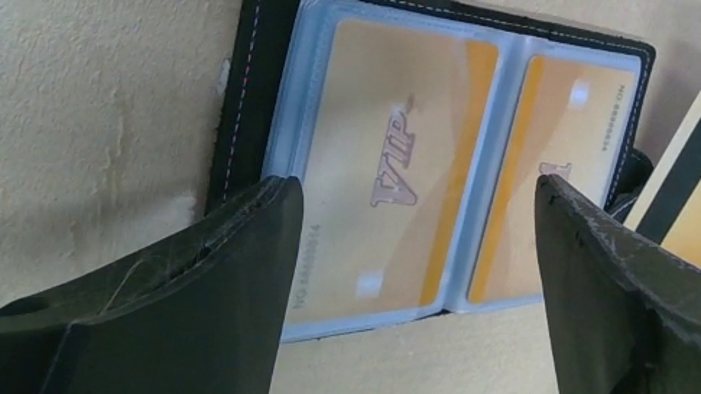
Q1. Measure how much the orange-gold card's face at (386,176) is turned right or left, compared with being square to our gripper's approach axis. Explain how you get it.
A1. Normal (right, down, forward): (0.43, 0.40, -0.81)
Fingers: (0.09, -0.84, 0.53)
Result: Right by 37 deg.

